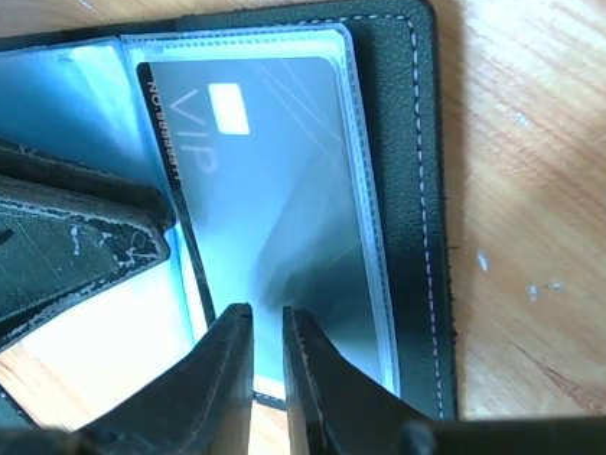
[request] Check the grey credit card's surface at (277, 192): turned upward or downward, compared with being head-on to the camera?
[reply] down
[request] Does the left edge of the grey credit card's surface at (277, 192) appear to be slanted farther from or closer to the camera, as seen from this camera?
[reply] farther
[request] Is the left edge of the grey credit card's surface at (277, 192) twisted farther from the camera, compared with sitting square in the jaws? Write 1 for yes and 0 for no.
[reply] 1
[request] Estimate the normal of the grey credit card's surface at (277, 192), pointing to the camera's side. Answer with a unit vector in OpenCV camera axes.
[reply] x=-0.52, y=0.42, z=-0.74
